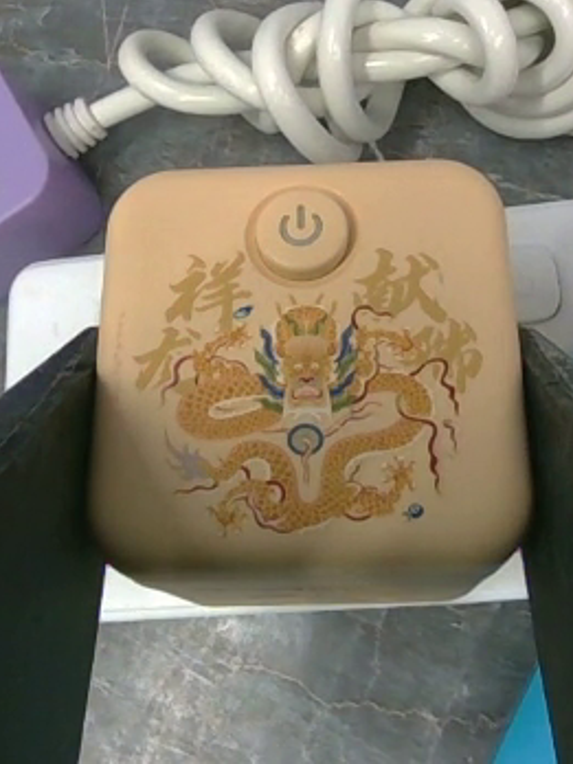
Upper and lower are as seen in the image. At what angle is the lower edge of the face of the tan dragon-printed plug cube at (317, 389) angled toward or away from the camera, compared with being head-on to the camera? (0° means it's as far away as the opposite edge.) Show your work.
Normal (right, down, forward): (-0.07, -0.26, -0.96)
Result: Toward by 15°.

